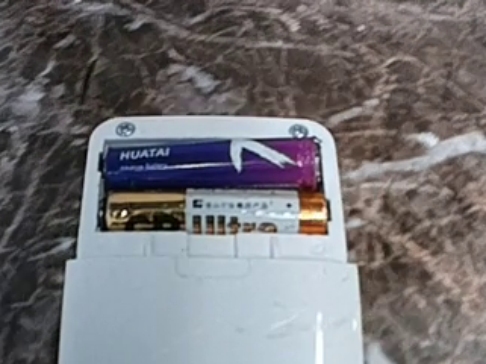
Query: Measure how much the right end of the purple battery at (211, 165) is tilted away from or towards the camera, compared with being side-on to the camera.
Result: 0°
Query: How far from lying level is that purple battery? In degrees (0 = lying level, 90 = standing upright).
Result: 11°
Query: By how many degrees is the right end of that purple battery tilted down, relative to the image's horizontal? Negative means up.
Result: 0
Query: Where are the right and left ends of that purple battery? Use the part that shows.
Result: (318, 168) and (103, 167)
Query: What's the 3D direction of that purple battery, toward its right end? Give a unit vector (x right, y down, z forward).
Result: x=1.00, y=0.01, z=0.06
